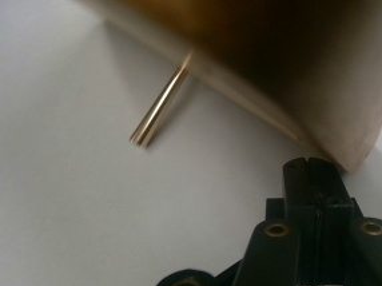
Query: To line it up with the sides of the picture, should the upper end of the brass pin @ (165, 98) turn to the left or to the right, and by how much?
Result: turn it 31° left
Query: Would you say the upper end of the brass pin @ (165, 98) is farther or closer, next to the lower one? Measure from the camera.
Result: farther
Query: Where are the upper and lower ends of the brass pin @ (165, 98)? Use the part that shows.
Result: (193, 52) and (137, 145)
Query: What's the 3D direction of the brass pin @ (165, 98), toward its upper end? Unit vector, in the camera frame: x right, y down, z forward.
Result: x=0.43, y=-0.85, z=0.30
